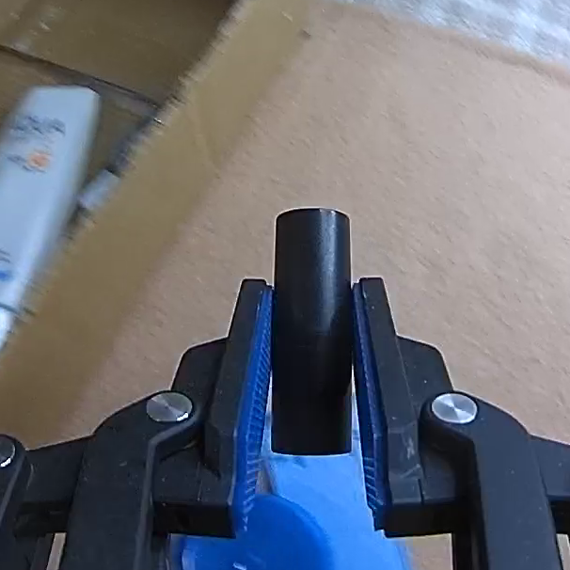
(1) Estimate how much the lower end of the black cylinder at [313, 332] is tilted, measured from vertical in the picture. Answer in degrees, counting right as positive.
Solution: -1
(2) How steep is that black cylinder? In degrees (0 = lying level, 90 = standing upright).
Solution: 13°.
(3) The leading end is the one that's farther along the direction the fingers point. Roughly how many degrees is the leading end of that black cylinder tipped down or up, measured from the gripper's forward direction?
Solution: 54° up.
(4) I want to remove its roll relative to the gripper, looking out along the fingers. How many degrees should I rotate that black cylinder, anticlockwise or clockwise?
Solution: Turn it 2° anticlockwise.
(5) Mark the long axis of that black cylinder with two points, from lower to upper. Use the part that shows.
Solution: [310, 455] and [315, 208]
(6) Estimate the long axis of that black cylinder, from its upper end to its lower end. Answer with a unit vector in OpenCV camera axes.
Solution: (-0.03, 0.99, -0.14)
